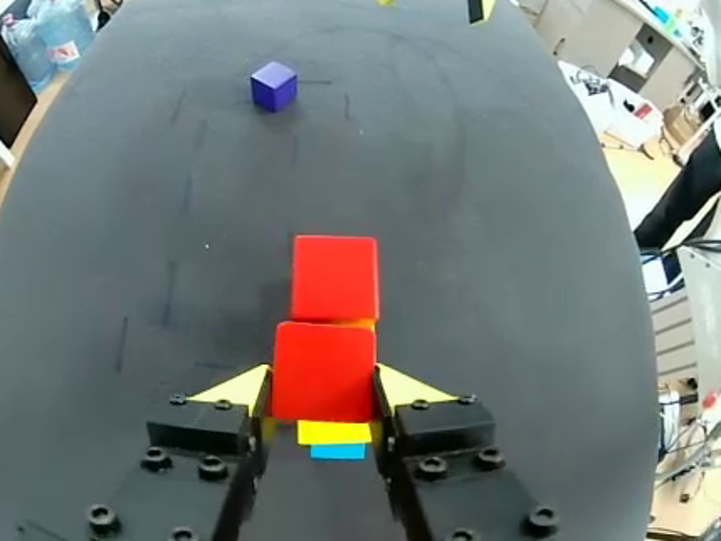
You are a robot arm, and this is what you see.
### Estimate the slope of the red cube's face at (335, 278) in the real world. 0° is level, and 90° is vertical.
2 degrees

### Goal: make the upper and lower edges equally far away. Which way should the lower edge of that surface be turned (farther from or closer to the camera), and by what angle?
turn it farther from the camera by 20 degrees

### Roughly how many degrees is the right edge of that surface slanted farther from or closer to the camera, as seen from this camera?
farther by 5 degrees

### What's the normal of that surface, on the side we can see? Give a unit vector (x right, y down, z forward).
(0.14, -0.35, -0.92)

